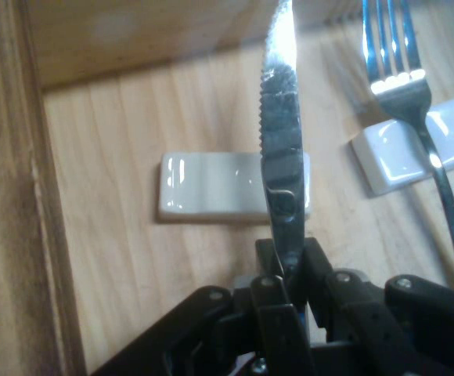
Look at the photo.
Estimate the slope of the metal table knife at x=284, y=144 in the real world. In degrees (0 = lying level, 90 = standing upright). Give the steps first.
Ends: upper x=281, y=0; lower x=287, y=280
Axis, lower to upper (right, down, forward): [-0.04, -0.99, -0.16]
Up: [0.01, -0.24, -0.97]
Result: 23°

